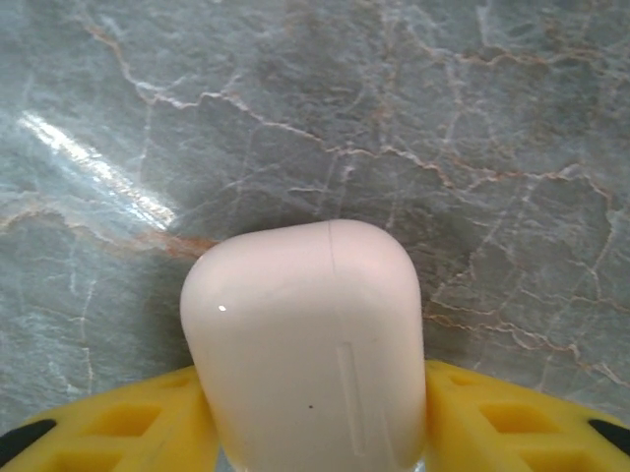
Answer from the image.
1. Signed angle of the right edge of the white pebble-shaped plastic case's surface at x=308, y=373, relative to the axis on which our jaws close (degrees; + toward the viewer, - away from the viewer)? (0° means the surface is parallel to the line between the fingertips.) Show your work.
Normal (right, down, forward): (-0.02, 0.33, -0.94)
Line between the fingertips: (1.00, 0.00, -0.01)
Result: 1
